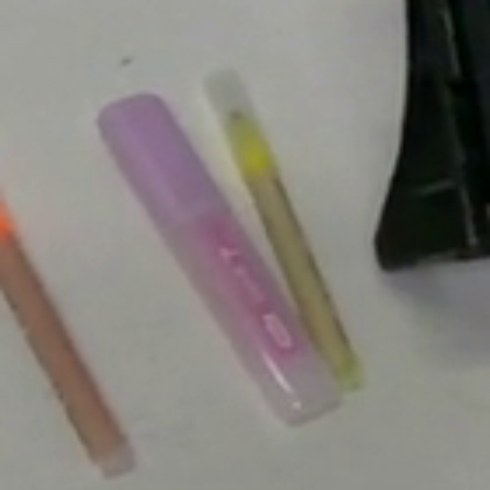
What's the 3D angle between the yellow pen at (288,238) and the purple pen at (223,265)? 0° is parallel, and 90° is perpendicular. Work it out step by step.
Ends: lower (351,390); upper (219,73)
Axis, upper to lower (right, down, forward): x=0.32, y=0.84, z=-0.44
Other ends: upper (120,101); lower (317,417)
Other axis, lower to upper: x=-0.49, y=-0.82, z=0.29
Result: 13 degrees
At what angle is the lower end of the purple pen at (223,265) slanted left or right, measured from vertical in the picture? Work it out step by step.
Ends: lower (317,417); upper (120,101)
Result: 32 degrees right
